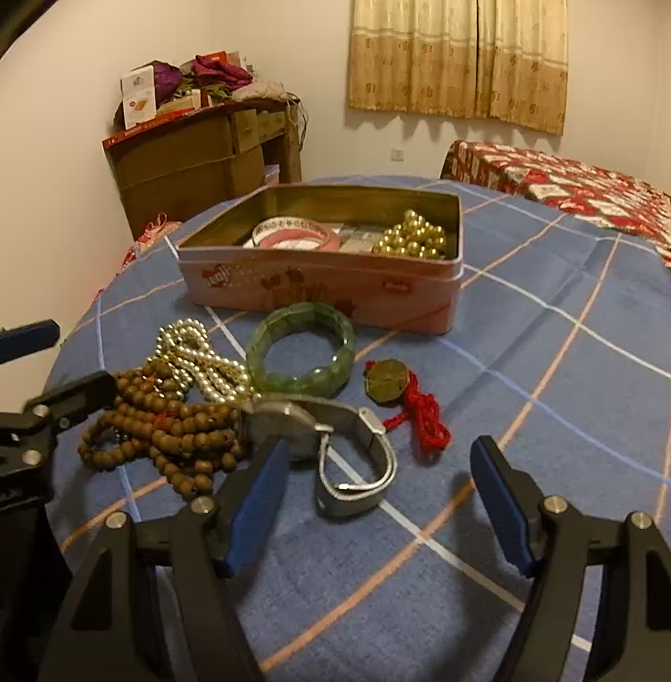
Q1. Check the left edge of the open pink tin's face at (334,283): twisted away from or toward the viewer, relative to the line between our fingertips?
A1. away

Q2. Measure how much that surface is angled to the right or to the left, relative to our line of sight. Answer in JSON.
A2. {"direction": "left", "degrees": 21}

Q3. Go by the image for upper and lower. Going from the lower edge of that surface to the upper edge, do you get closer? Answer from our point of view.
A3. yes

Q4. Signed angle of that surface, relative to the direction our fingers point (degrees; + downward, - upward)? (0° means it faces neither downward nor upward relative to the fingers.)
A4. 27

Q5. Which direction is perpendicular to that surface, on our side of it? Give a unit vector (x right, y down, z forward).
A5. [-0.30, 0.61, -0.73]

